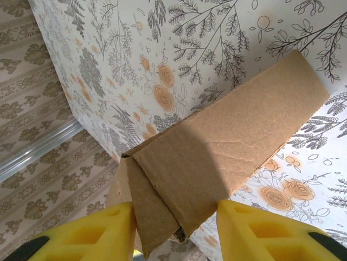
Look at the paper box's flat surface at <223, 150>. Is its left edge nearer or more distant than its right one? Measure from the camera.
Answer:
Nearer.
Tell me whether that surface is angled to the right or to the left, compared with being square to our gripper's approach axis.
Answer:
To the right.
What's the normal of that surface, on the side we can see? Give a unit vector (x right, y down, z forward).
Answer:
(0.31, -0.26, -0.91)
